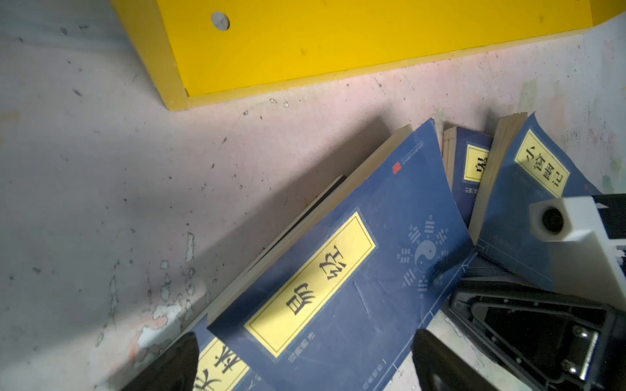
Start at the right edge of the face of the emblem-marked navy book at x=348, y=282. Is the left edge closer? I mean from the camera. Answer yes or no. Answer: yes
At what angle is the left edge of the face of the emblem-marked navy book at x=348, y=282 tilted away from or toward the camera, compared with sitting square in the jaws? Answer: 22 deg toward the camera
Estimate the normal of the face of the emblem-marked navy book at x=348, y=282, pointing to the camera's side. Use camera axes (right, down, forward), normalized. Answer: x=0.43, y=0.04, z=-0.90
